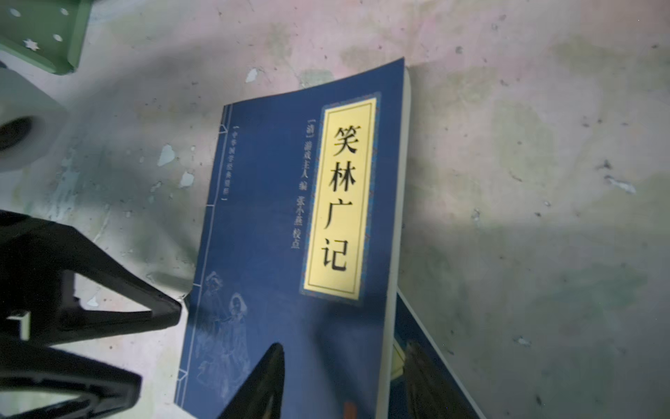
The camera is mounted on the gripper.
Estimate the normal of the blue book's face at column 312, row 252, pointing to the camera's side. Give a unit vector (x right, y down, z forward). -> (-0.47, -0.21, -0.86)
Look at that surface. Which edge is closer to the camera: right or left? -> right
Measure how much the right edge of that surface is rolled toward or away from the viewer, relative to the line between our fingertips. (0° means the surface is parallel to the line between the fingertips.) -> 27 degrees toward
